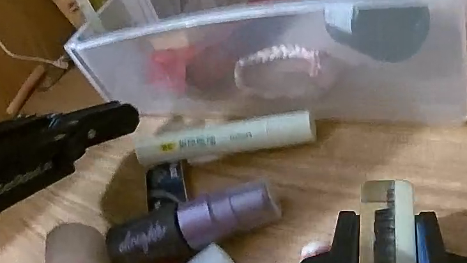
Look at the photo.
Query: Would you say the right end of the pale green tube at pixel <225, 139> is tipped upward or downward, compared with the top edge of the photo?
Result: Up
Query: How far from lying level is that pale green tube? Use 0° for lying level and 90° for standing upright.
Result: 6°
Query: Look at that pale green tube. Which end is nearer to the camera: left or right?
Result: Right
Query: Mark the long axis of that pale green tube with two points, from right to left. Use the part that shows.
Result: <315, 126> and <135, 153>
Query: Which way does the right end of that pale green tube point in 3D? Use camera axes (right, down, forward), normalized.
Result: x=0.91, y=-0.14, z=-0.39
